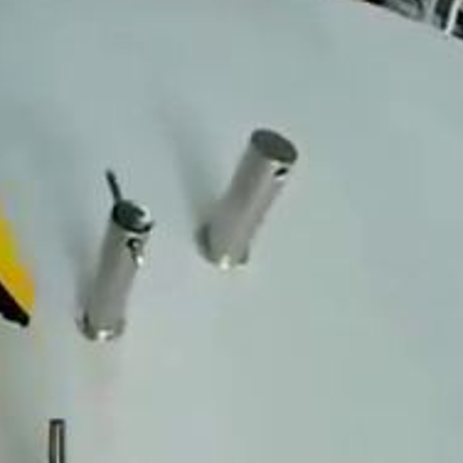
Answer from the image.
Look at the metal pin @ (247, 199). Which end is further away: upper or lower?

The lower end.

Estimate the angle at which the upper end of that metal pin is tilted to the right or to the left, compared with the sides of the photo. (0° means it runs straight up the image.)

28 deg to the right.

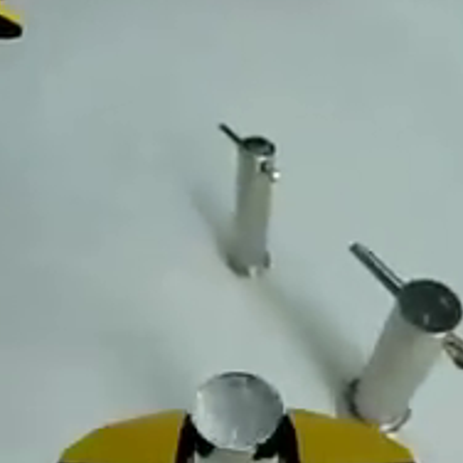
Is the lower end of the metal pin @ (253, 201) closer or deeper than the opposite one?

Deeper.

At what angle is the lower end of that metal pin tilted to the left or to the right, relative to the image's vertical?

5 deg to the left.

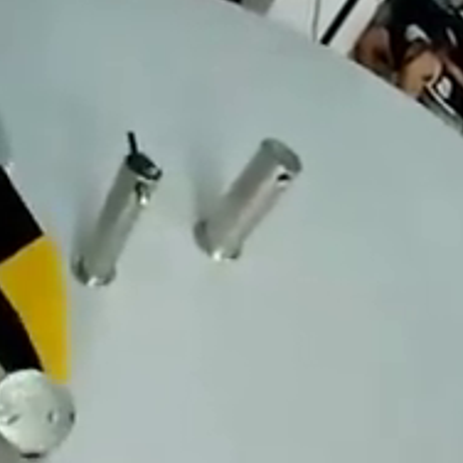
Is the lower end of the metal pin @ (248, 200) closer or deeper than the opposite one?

Deeper.

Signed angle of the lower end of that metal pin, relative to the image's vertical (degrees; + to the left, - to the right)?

39

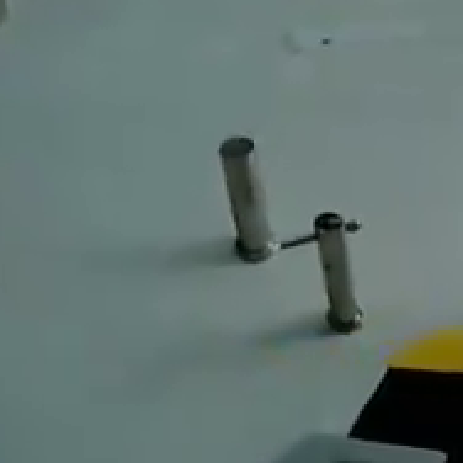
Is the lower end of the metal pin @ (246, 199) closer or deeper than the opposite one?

Deeper.

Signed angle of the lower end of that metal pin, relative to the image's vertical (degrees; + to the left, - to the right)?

-12

